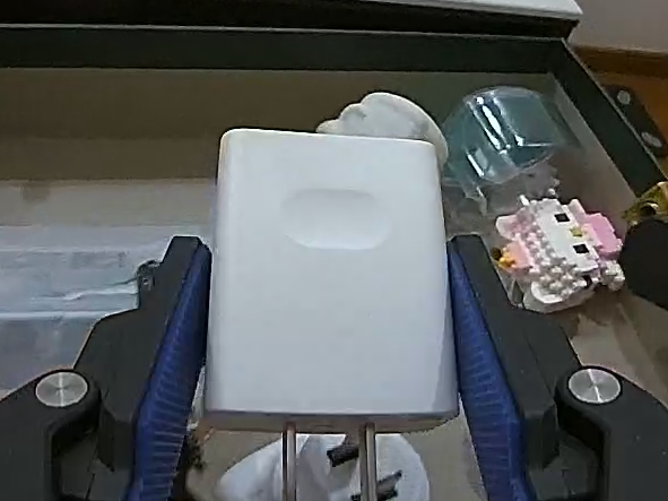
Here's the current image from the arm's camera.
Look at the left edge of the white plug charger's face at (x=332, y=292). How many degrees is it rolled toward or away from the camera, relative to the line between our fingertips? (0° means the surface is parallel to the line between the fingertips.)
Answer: Toward by 5 deg.
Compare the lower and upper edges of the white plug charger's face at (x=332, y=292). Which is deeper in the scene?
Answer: Upper.
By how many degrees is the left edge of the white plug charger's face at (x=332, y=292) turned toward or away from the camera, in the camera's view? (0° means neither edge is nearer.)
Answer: Toward by 7 deg.
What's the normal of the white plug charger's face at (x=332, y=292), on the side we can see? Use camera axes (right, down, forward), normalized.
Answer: (0.12, -0.32, -0.94)
